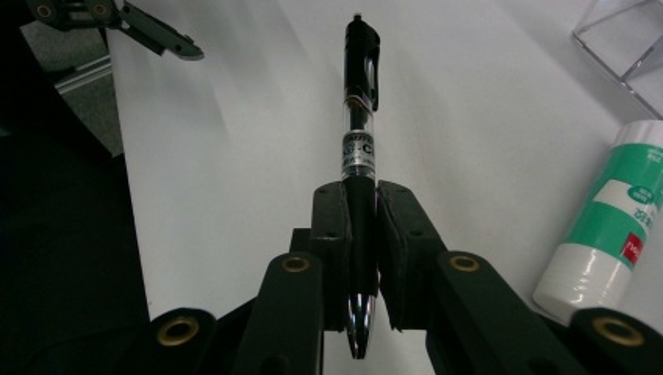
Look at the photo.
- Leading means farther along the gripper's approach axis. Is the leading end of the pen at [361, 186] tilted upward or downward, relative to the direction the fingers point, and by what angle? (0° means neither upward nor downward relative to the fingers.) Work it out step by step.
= Ends: upper [360, 14]; lower [362, 358]
Axis, lower to upper (right, down, forward): [0.04, -0.87, 0.49]
Fingers: [-0.01, -0.31, 0.95]
Result: up by 43°
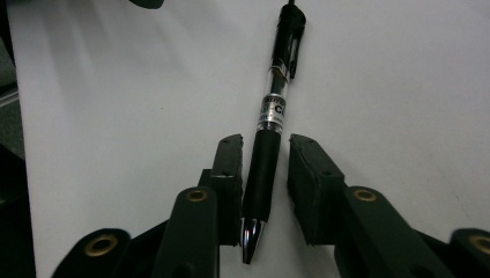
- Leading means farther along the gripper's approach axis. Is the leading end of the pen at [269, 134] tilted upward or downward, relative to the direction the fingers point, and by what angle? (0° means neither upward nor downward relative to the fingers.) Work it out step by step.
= Ends: upper [294, 0]; lower [245, 263]
Axis, lower to upper (right, down, forward): [0.20, -0.88, 0.42]
Fingers: [-0.01, -0.31, 0.95]
Result: up by 46°
